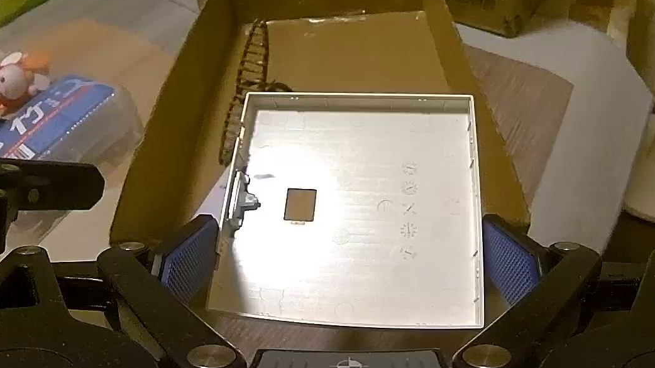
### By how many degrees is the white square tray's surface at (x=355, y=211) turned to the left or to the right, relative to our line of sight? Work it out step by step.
Normal (right, down, forward): (-0.11, -0.40, -0.91)
Result: to the left by 4°

